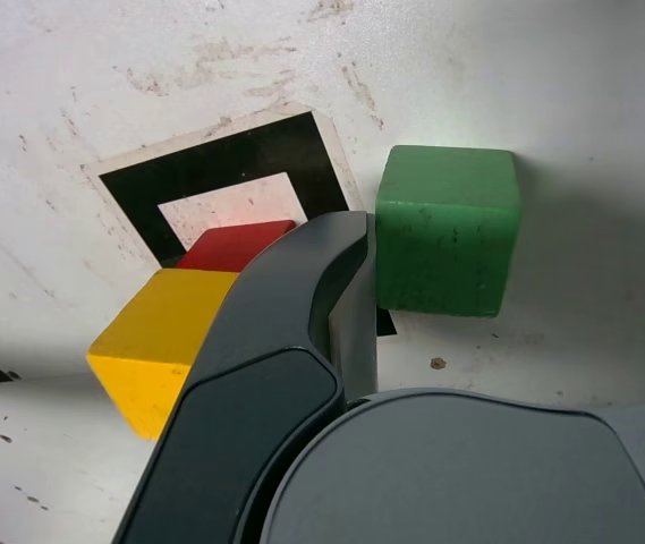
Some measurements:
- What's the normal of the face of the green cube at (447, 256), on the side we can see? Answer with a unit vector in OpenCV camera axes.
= [-0.20, 0.60, -0.78]
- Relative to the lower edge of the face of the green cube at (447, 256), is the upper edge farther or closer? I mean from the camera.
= closer
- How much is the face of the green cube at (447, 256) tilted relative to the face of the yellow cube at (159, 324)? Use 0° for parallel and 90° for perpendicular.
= 87 degrees
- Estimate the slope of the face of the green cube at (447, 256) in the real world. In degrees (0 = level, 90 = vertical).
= 3 degrees
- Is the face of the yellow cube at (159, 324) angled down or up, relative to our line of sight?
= up
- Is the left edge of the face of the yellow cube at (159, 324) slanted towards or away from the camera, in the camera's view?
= away
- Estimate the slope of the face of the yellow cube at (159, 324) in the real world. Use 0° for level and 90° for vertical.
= 88 degrees
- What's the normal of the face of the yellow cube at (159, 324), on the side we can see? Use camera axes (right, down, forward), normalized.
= [-0.15, -0.77, -0.62]
